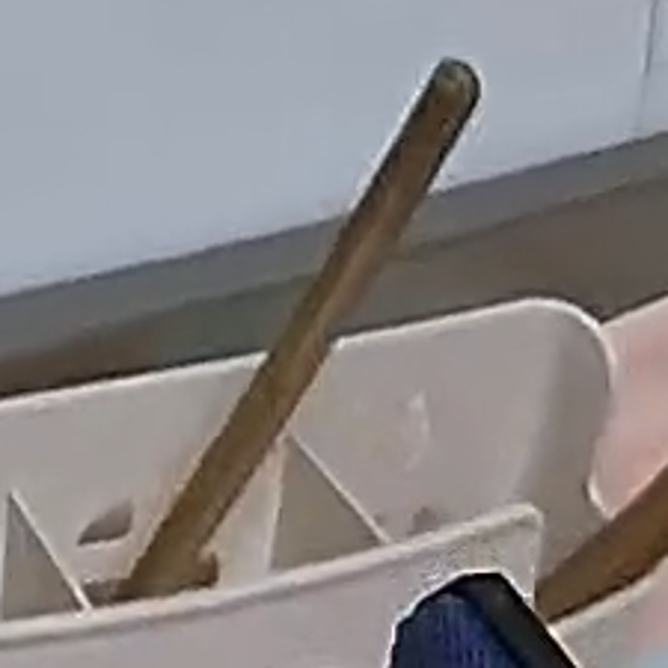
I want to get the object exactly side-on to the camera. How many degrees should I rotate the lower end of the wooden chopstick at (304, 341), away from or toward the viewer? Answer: turn it 22 deg toward the viewer
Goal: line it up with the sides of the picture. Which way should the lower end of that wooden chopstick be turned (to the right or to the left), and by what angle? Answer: turn it 31 deg right
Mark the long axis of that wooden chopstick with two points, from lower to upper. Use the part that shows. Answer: (131, 612) and (465, 64)
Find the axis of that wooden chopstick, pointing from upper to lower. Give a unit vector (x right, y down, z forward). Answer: [-0.49, 0.79, 0.36]
